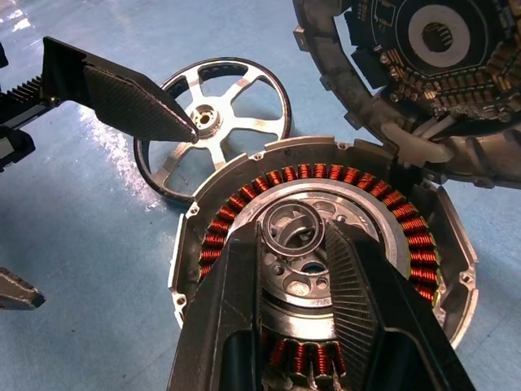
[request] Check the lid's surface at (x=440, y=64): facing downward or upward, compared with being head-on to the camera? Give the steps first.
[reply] Normal (right, down, forward): x=-0.74, y=0.66, z=-0.14
Result: Downward
